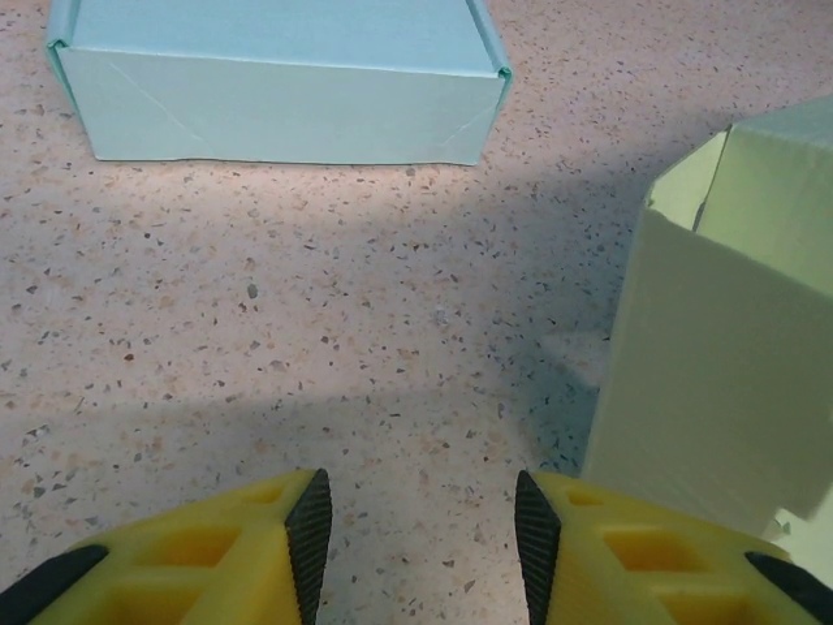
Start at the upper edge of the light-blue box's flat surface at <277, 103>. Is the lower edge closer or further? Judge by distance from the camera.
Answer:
Further.
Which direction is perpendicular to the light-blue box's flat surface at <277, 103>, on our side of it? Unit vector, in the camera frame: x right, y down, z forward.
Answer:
[0.21, 0.80, -0.56]
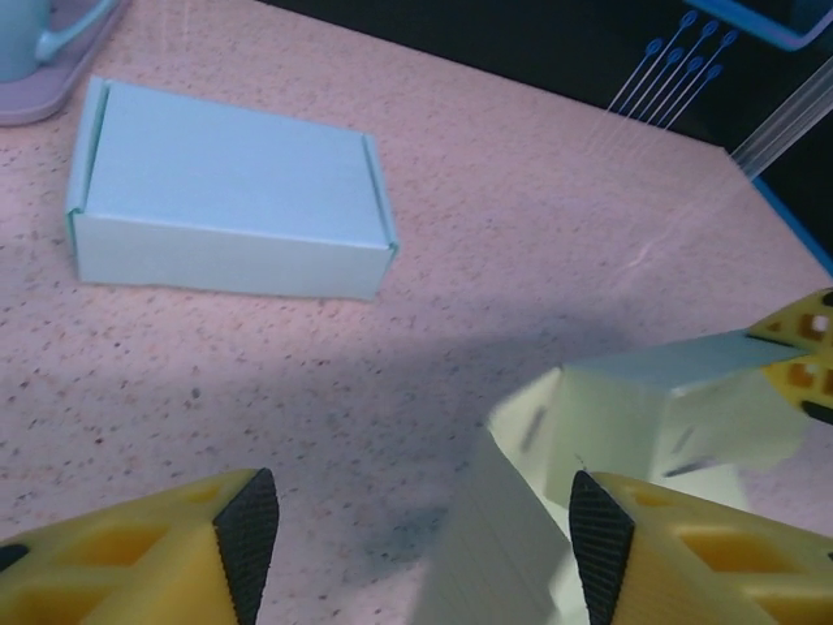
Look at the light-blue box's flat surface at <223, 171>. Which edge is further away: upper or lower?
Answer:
The upper edge.
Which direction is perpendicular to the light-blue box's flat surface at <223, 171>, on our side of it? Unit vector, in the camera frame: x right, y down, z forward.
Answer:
[0.39, -0.57, -0.72]
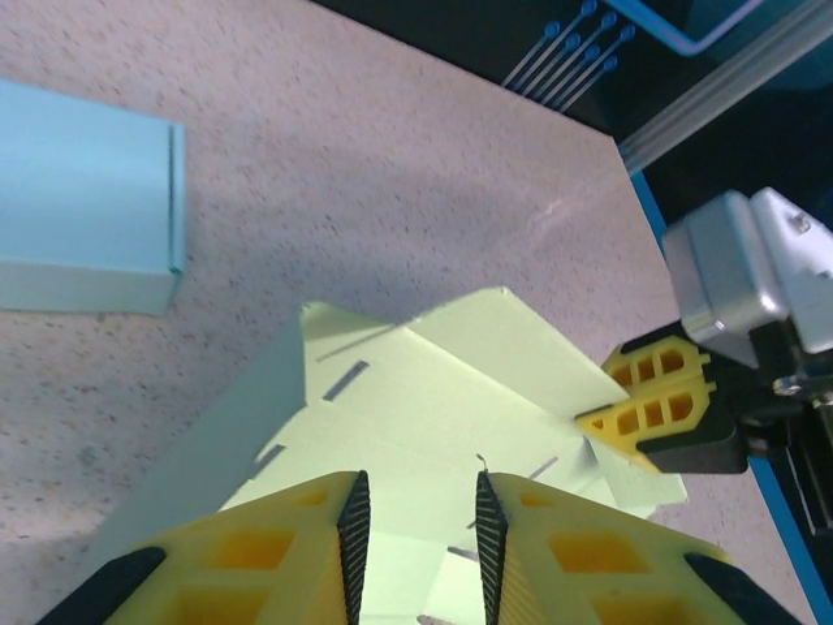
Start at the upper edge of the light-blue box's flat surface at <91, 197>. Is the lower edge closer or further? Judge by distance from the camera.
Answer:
Closer.
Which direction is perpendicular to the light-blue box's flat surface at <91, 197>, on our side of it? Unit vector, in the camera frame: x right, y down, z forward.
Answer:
[0.55, -0.41, -0.73]
